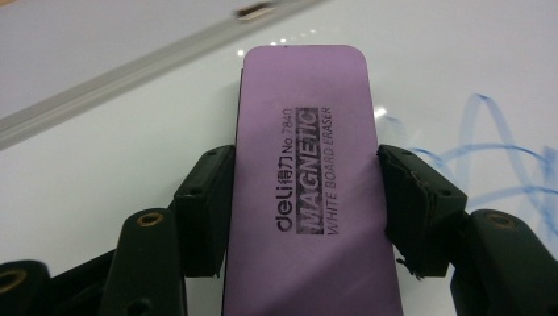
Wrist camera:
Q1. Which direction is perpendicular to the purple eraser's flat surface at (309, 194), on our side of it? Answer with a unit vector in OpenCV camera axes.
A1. (-0.01, -0.38, -0.93)

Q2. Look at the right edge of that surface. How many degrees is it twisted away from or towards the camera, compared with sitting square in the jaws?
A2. 1 degree towards.

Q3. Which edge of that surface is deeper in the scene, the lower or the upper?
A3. Upper.

